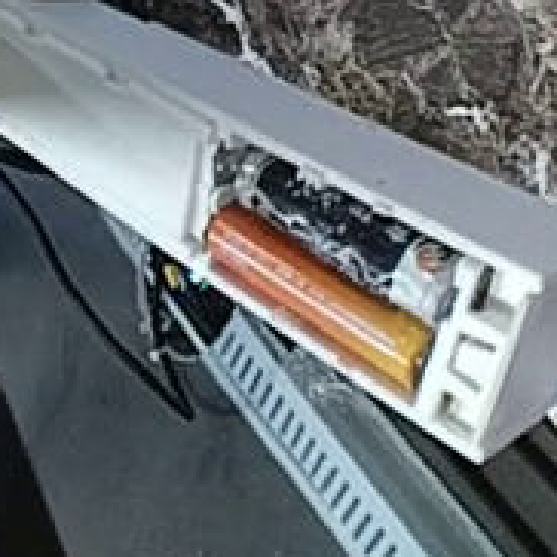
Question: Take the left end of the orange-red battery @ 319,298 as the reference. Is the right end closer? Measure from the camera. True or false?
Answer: true

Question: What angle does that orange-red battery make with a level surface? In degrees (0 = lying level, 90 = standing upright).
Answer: 8 degrees

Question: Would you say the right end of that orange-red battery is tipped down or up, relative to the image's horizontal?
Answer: down

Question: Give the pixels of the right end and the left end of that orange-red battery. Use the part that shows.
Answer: 429,368 and 209,226

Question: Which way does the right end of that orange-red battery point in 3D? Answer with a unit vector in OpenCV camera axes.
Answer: x=0.69, y=0.47, z=-0.56

